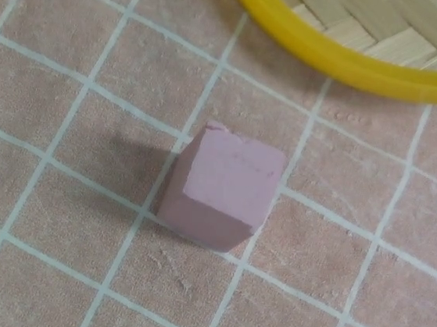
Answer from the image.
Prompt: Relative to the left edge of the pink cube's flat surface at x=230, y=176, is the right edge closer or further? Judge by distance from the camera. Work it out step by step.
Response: Normal (right, down, forward): (0.37, -0.39, -0.84)
Result: Further.

